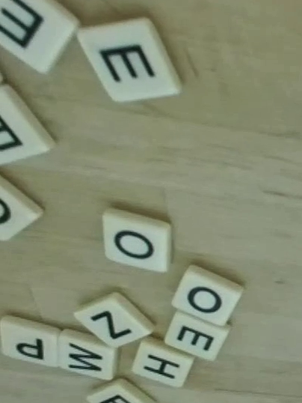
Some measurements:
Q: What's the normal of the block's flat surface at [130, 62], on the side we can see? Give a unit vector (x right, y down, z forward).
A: x=-0.41, y=0.49, z=-0.77
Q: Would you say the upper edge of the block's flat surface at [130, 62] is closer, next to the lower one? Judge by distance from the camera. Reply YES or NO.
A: YES
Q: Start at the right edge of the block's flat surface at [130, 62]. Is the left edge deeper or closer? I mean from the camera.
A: deeper
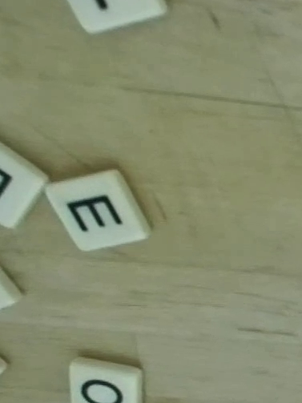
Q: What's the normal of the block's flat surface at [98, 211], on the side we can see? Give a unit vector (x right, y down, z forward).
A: x=-0.44, y=0.33, z=-0.84
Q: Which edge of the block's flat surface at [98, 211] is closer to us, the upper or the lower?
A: the upper edge
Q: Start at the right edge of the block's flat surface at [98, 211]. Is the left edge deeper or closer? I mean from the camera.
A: deeper
